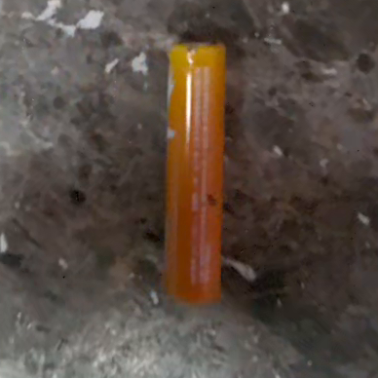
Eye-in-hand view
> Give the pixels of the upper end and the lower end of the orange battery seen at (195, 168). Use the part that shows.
(202, 44) and (188, 303)
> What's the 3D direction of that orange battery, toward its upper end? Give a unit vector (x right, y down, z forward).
[0.06, -0.96, -0.26]
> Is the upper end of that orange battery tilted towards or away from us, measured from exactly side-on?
Towards us.
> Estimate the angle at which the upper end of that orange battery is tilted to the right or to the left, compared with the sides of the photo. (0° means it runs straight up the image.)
3° to the right.
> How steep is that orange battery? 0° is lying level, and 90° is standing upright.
2°.
